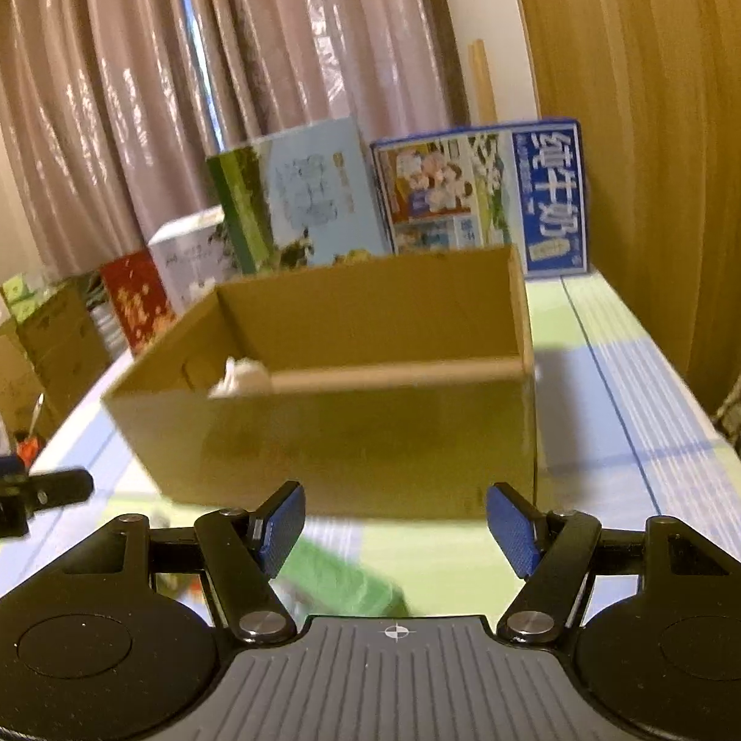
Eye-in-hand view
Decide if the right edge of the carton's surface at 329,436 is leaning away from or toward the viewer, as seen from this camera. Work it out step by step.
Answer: Normal (right, down, forward): x=-0.22, y=0.58, z=-0.79
Result: Toward.
